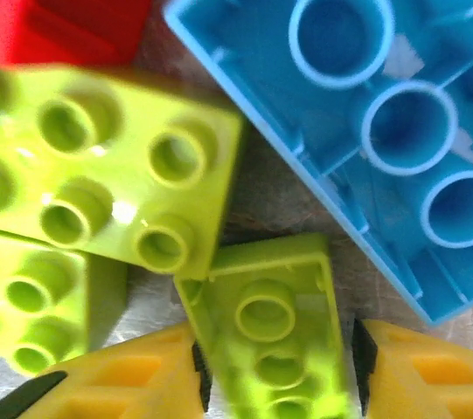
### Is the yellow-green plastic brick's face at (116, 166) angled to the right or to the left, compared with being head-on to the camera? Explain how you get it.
Normal (right, down, forward): (-0.15, 0.42, -0.90)
Result: To the left.

